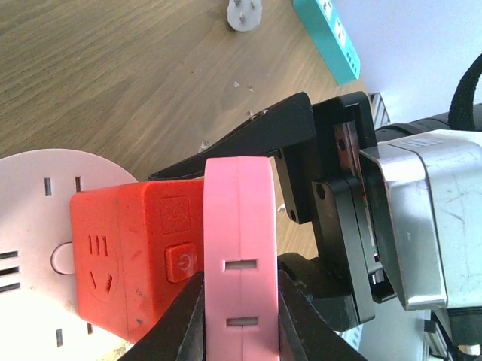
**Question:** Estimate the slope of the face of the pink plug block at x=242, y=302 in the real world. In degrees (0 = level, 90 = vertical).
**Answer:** 45 deg

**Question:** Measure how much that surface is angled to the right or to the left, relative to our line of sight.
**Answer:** 3 deg to the right

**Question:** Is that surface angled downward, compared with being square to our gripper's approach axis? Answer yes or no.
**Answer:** no

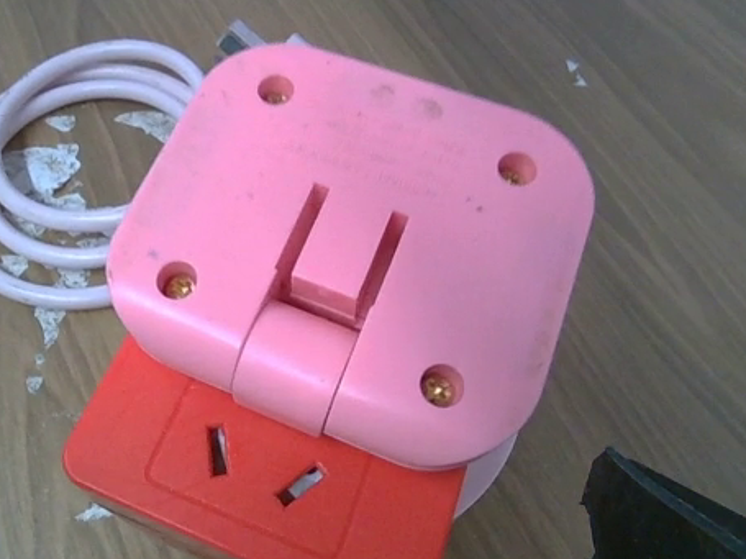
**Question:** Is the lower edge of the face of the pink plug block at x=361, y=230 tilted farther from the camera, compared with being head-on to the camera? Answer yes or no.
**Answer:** no

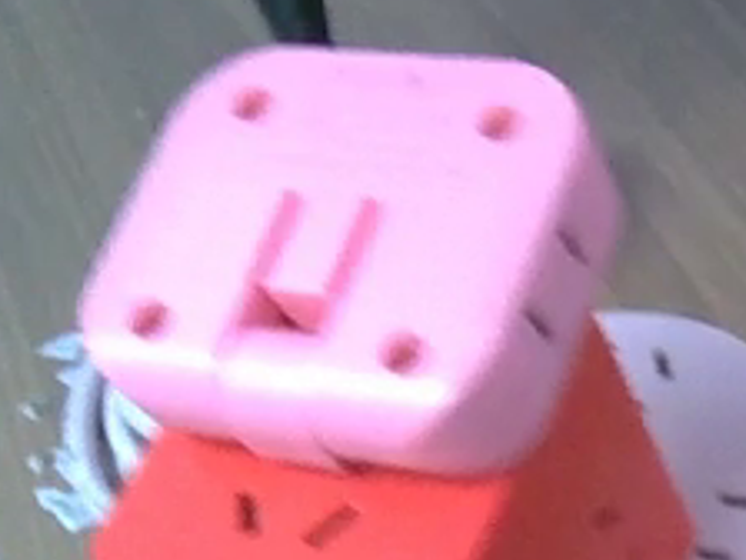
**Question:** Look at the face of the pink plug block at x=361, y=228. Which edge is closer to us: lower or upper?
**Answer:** the lower edge

